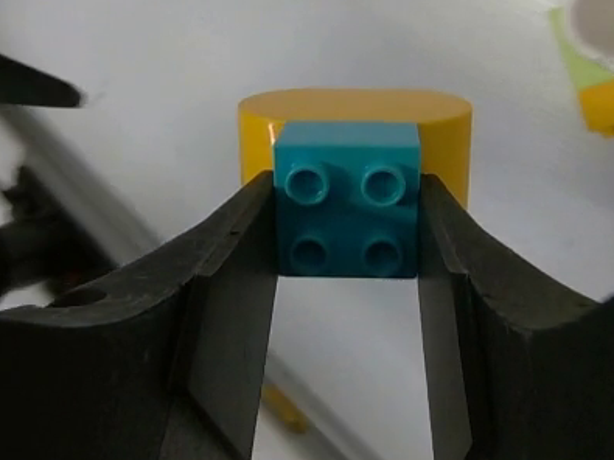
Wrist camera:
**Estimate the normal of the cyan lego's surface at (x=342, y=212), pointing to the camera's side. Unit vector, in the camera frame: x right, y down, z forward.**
(-0.13, 0.37, -0.92)

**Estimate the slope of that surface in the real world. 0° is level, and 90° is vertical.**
35 deg.

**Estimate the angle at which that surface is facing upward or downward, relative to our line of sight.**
20 deg down.

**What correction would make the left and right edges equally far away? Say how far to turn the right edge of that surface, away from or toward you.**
Turn it 4 deg away from me.

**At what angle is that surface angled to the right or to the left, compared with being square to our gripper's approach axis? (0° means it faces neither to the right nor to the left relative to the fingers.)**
1 deg left.

